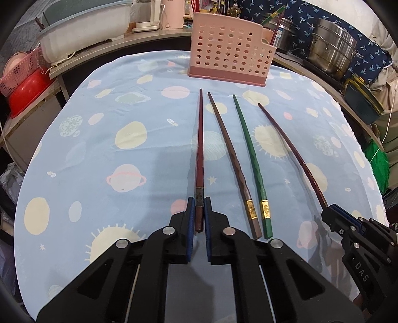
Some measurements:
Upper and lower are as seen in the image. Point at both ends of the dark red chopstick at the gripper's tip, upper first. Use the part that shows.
(x=201, y=89) and (x=198, y=232)

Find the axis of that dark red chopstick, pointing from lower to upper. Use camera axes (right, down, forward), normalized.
[0.02, -0.76, 0.64]

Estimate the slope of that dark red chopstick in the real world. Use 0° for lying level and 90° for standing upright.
6°.

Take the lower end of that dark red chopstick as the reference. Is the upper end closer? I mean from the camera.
Nope.

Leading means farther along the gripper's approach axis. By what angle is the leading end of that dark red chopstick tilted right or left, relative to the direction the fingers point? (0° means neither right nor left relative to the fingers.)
Right by 1°.

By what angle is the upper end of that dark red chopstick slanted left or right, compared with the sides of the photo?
Right by 1°.

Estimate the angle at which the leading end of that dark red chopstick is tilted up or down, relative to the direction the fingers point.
Up by 35°.

